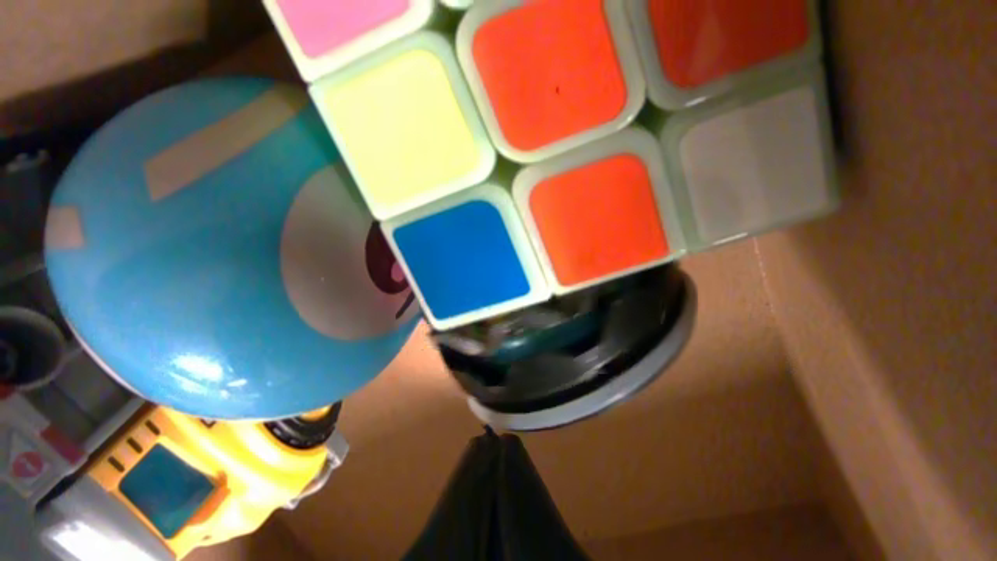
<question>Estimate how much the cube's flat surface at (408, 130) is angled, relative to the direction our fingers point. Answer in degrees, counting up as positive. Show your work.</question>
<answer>Normal (right, down, forward): (-0.06, 0.45, -0.89)
Fingers: (0.01, -0.44, 0.90)
Result: -1</answer>
